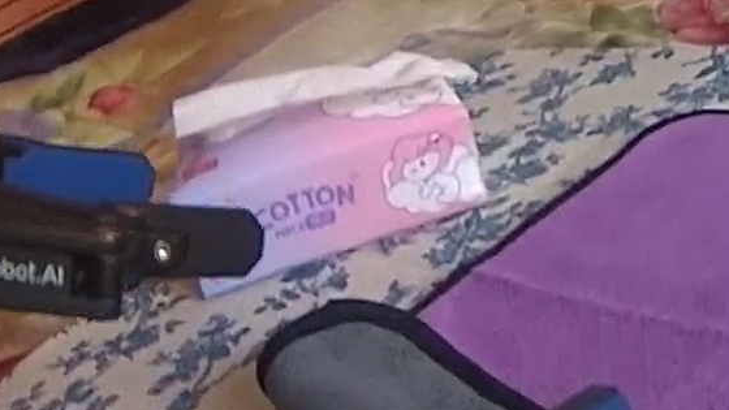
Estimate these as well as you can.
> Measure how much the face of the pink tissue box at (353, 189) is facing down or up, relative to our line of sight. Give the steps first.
Normal (right, down, forward): [0.11, 0.38, -0.92]
Result: 21° down.
